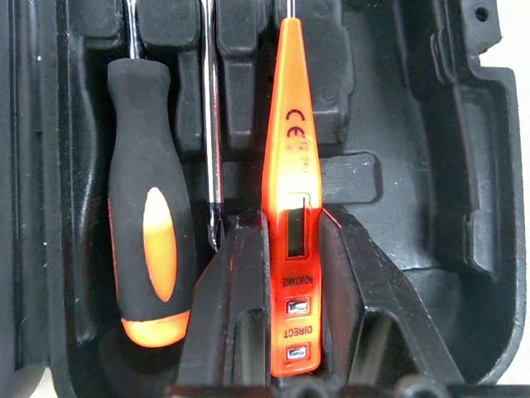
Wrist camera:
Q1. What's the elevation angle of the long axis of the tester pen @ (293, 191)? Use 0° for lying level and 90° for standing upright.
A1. 3°

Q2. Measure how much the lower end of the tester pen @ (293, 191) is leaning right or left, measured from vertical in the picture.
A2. 2° right

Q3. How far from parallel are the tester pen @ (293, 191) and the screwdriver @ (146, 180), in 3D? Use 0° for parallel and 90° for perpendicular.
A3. 8°

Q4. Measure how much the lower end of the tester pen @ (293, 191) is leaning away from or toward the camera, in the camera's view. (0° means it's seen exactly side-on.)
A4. 4° toward

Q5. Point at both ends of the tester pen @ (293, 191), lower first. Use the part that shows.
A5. (299, 379) and (287, 0)

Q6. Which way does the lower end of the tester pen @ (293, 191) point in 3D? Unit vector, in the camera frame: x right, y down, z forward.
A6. (0.03, 1.00, -0.04)

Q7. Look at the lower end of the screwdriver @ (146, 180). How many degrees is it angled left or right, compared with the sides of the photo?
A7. 5° right

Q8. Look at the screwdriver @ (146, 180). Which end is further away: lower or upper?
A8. upper

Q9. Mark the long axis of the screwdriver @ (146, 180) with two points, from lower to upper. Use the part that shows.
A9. (161, 346) and (133, 0)

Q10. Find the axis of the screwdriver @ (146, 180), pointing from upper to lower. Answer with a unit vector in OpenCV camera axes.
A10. (0.12, 0.98, -0.12)

